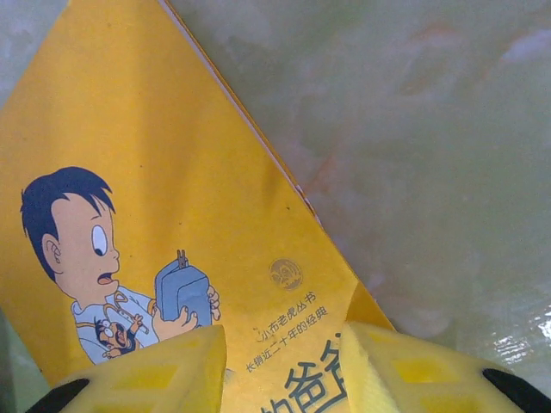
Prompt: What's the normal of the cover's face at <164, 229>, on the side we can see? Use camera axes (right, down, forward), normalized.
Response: (-0.32, 0.14, -0.94)

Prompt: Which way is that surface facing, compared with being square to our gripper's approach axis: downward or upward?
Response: Up

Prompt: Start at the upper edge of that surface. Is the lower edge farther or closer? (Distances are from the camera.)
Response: Farther

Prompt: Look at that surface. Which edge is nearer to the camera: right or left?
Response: Right

